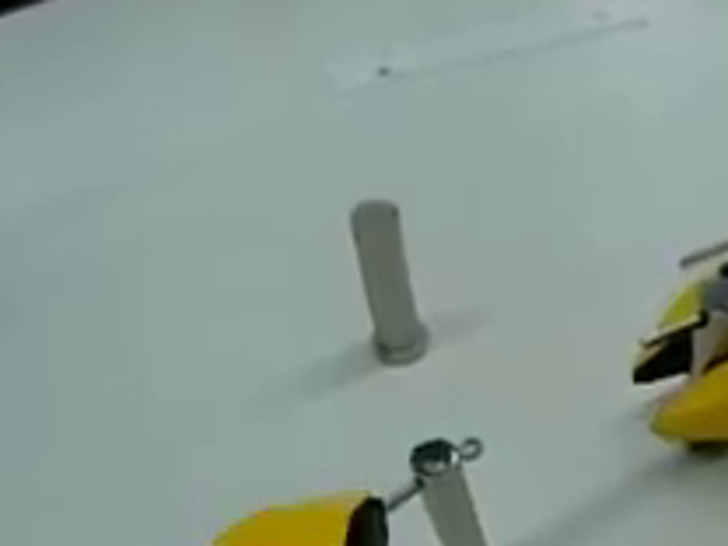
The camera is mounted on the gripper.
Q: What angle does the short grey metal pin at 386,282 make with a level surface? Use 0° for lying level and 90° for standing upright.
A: 88°
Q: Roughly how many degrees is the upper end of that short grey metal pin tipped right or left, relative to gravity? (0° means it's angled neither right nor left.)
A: Left by 1°
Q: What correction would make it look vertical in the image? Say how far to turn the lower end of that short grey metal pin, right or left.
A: Turn it left by 12°
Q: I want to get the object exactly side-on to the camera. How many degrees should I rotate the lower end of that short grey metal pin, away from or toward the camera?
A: Turn it toward the camera by 35°
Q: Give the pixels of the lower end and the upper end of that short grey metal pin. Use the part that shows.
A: 405,363 and 370,200
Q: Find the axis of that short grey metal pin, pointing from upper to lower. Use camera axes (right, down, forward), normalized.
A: (0.18, 0.81, 0.55)
